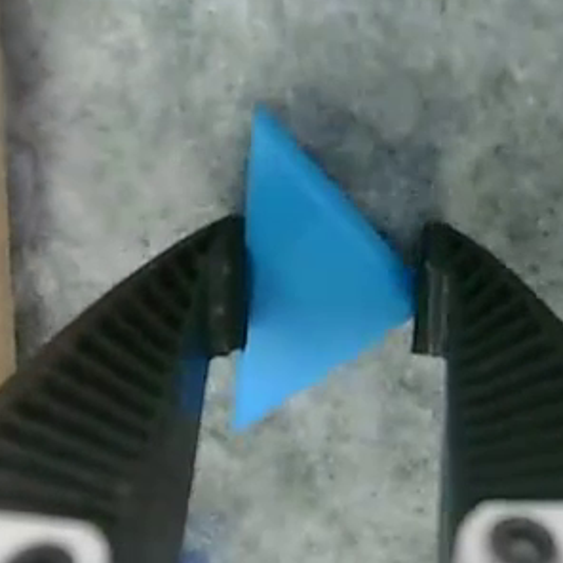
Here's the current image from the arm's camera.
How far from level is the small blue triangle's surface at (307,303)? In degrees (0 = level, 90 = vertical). 7°
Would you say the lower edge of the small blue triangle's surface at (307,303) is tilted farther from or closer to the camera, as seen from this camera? farther
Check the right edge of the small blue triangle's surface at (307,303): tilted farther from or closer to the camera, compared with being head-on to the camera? closer
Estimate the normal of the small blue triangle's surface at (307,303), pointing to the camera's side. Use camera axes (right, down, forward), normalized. x=-0.15, y=0.49, z=-0.86
